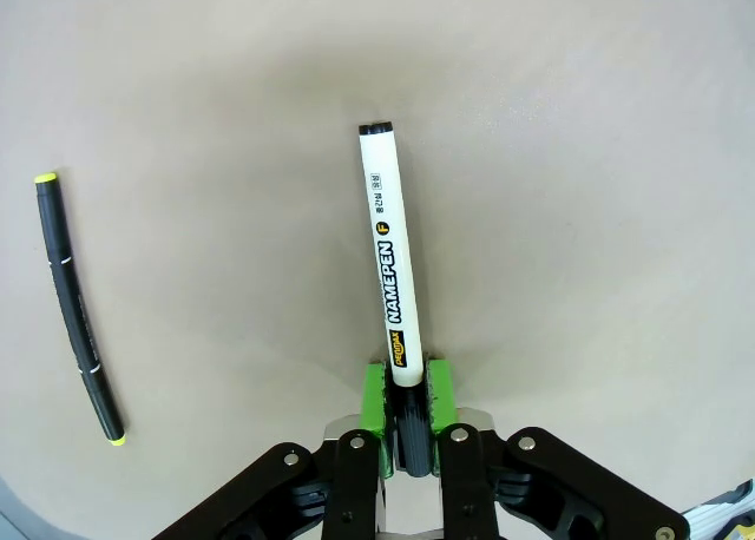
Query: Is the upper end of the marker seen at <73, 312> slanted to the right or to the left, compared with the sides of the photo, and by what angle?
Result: 15° to the left.
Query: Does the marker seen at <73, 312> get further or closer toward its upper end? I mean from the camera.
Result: Closer.
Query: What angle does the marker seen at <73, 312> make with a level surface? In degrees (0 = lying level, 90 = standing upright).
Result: 0°.
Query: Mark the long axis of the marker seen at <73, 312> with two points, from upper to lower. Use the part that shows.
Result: <46, 173> and <120, 445>
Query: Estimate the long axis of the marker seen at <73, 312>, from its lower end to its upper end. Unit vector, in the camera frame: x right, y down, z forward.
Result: x=0.03, y=-0.92, z=-0.38
